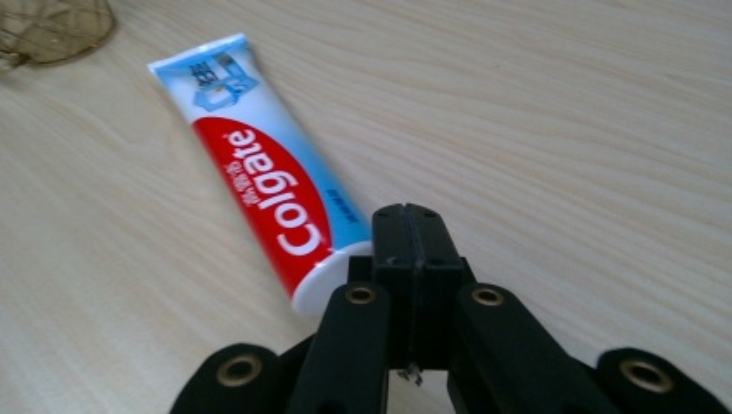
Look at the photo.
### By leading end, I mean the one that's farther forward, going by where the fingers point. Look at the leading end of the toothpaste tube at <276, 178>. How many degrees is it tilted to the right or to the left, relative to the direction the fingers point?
34 degrees left

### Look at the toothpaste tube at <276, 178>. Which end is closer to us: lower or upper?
lower

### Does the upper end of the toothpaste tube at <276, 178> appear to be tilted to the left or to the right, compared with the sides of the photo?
left

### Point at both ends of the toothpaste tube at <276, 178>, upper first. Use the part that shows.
<195, 43> and <348, 296>

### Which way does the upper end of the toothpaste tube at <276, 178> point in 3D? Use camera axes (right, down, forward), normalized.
[-0.51, -0.65, 0.56]

